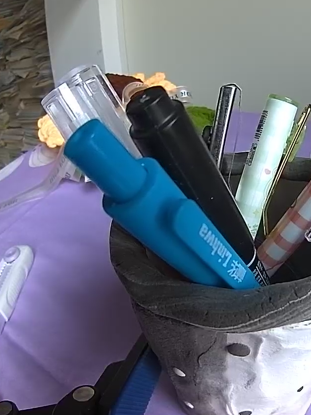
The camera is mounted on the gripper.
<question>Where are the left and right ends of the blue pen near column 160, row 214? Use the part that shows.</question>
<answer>column 74, row 131 and column 250, row 296</answer>
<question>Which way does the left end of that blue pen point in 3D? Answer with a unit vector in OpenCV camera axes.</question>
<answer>[-0.65, -0.60, -0.47]</answer>
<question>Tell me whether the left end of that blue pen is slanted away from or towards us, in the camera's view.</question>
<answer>Towards</answer>
